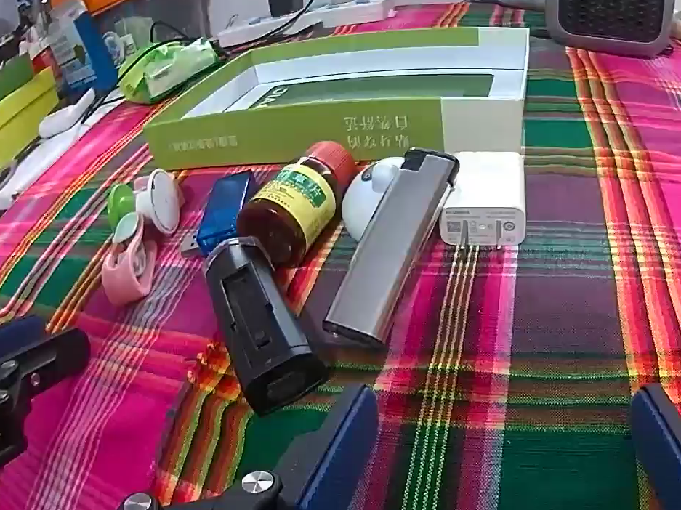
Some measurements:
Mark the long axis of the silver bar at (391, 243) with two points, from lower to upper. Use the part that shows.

(350, 340) and (437, 148)

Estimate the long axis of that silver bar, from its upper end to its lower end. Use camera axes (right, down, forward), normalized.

(-0.41, 0.84, -0.36)

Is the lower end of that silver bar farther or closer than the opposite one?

closer

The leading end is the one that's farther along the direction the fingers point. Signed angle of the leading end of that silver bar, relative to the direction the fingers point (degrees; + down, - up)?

-48

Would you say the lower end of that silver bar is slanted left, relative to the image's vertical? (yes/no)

yes

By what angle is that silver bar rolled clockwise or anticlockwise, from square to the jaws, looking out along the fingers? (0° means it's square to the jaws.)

clockwise by 21 deg

